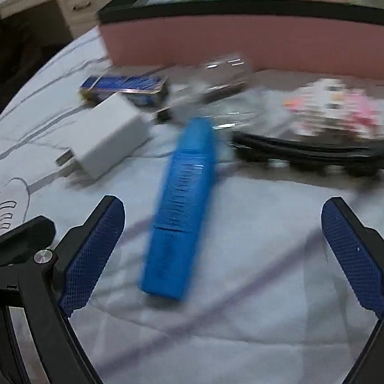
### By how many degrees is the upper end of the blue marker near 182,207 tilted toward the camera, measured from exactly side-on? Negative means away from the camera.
-24

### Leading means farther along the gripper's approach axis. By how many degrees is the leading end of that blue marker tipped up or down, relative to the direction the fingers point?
up by 35°

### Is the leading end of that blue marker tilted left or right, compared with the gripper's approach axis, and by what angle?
right by 11°

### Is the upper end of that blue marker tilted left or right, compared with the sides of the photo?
right

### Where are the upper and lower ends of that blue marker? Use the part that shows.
205,118 and 160,296

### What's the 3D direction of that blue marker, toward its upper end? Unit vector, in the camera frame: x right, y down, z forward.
(0.22, -0.88, 0.42)

